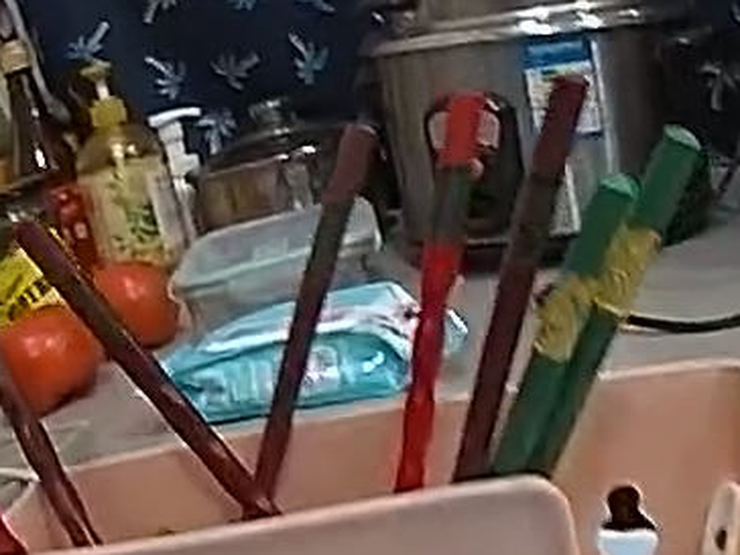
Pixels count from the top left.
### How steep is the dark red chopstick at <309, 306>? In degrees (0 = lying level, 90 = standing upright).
61°

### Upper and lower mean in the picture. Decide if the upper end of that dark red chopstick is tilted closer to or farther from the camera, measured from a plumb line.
farther

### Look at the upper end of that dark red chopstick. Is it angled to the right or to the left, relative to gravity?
right

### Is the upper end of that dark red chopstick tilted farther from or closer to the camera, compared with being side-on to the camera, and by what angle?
closer by 4°

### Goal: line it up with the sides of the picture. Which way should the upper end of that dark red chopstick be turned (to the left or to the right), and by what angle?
turn it left by 15°

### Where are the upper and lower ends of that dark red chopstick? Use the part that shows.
<363, 122> and <261, 494>

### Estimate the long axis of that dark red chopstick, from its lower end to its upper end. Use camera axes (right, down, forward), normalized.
(0.26, -0.97, -0.04)

